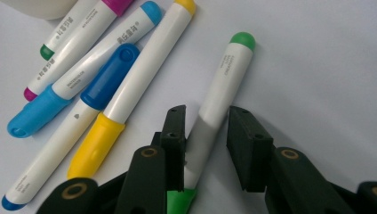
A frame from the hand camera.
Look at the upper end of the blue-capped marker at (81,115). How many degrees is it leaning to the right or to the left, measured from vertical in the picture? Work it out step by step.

Ends: upper (133,45); lower (10,210)
Result: right by 37 degrees

